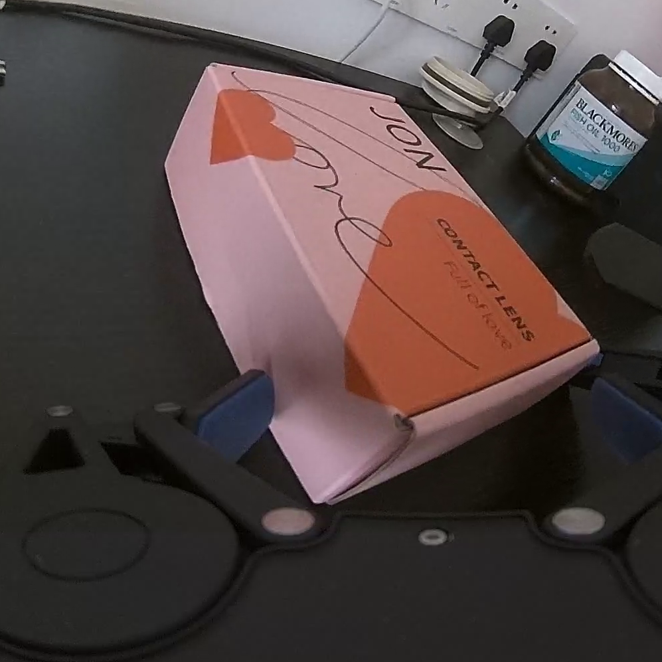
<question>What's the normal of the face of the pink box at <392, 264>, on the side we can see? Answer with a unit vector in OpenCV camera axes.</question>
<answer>(0.37, -0.58, -0.73)</answer>
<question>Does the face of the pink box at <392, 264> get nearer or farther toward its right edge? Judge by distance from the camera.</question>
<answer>farther</answer>
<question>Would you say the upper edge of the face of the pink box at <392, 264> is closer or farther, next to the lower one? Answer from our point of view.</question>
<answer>farther</answer>
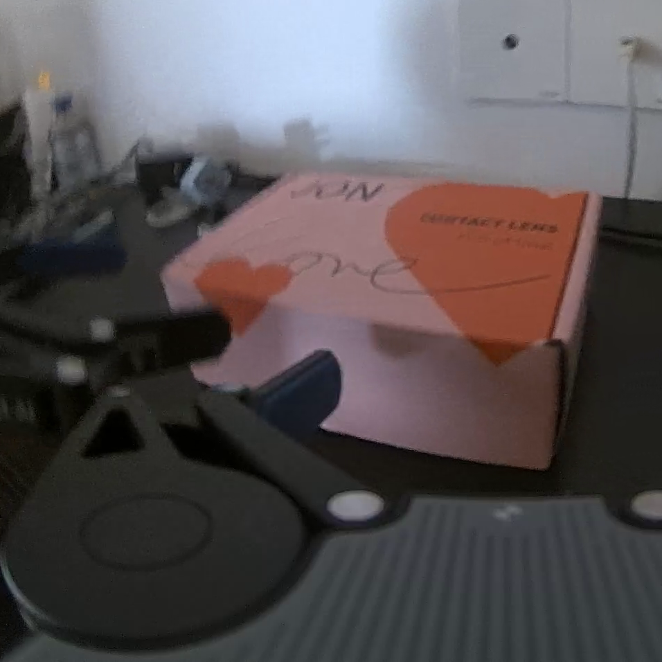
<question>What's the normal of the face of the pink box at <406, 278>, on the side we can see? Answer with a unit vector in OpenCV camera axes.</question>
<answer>(-0.21, -0.77, -0.60)</answer>
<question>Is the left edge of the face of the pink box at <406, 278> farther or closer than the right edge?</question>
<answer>farther</answer>
